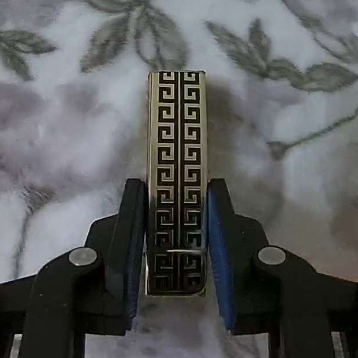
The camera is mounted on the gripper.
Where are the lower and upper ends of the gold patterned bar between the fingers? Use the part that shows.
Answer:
x=176, y=295 and x=178, y=71
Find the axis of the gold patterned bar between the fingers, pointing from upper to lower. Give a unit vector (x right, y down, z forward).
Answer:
[-0.01, 1.00, -0.06]
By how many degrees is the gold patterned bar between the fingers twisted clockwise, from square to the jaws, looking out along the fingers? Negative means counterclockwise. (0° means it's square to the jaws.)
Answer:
1
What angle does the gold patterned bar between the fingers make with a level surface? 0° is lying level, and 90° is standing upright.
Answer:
3 degrees
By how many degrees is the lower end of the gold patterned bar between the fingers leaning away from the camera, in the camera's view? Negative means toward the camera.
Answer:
-3
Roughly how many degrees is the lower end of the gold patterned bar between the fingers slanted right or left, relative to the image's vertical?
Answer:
left by 1 degree
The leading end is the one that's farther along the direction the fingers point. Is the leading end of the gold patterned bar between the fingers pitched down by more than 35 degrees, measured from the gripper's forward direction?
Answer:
no
